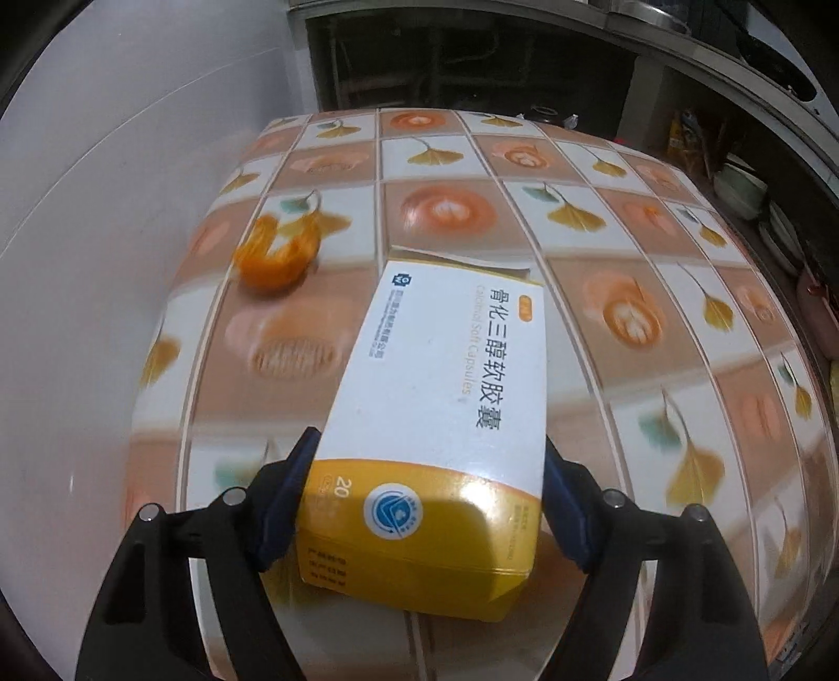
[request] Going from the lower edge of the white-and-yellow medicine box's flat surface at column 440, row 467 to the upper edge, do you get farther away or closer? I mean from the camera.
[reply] Farther away.
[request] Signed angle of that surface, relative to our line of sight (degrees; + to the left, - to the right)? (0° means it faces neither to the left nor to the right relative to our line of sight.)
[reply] -4
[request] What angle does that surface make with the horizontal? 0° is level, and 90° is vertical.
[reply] 9°.
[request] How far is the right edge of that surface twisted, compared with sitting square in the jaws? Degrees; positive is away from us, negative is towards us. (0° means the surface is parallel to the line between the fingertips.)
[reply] -1
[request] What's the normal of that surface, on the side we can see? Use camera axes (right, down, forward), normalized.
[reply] [0.00, -0.67, -0.74]
